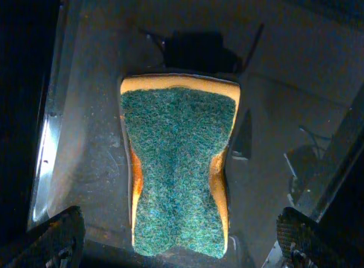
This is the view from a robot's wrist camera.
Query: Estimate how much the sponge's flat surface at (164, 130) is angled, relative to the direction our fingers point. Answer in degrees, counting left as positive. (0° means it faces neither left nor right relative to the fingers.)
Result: 3
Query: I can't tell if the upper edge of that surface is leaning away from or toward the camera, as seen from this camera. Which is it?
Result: Toward
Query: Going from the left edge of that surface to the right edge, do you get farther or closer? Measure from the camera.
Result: Closer
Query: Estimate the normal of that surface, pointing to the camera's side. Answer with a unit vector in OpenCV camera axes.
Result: [-0.07, 0.25, -0.97]
